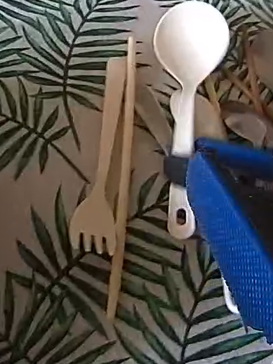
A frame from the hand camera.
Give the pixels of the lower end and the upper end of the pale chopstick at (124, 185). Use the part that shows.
(109, 332) and (132, 35)
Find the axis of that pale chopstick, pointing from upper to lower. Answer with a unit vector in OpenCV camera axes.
[-0.04, 0.90, -0.44]
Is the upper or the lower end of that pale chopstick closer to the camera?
The lower end
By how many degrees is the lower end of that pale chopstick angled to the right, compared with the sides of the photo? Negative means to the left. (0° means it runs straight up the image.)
-4
